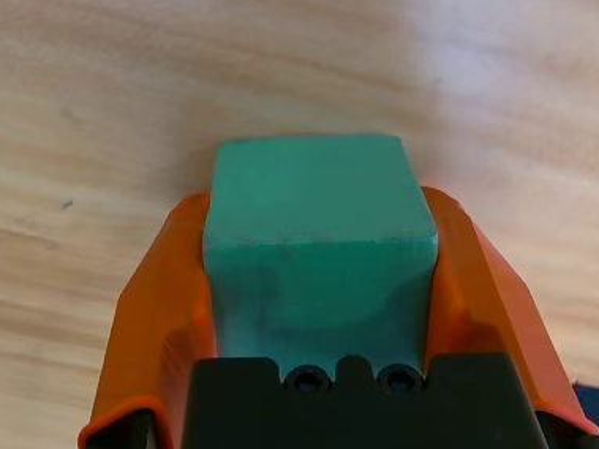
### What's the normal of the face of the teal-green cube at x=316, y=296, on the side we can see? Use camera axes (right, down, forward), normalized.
[0.05, 0.56, -0.83]

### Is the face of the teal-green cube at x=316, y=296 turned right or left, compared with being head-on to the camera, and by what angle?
5 degrees right

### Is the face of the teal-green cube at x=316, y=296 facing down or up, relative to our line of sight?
down

